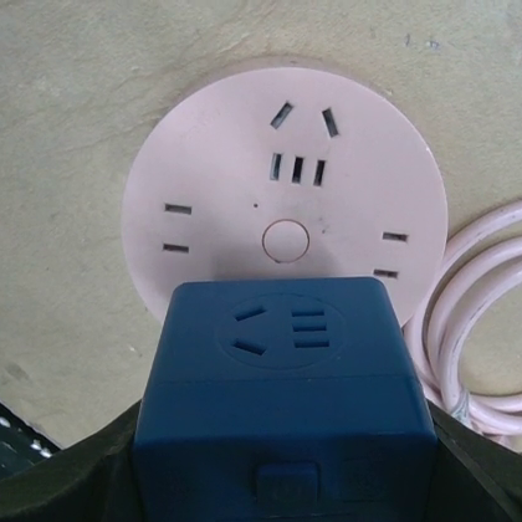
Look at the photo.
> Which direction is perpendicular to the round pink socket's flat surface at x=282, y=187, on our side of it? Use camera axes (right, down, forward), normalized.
[0.01, 0.41, -0.91]
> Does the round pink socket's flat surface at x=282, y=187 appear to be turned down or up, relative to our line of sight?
Down
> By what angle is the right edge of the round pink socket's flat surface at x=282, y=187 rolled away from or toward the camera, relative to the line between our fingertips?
Away from the camera by 4 deg
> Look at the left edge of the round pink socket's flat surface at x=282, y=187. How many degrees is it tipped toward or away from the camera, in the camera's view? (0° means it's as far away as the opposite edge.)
Toward the camera by 3 deg
